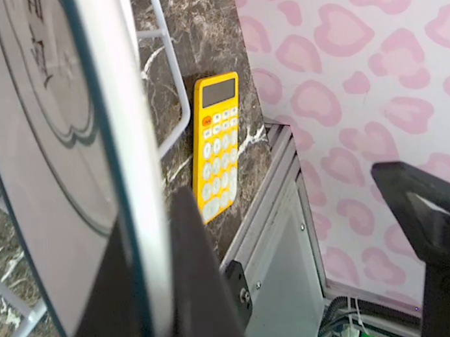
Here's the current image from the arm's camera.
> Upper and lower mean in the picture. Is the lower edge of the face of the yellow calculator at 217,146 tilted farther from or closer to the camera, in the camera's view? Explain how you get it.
Normal (right, down, forward): [0.87, 0.19, -0.47]
Result: farther
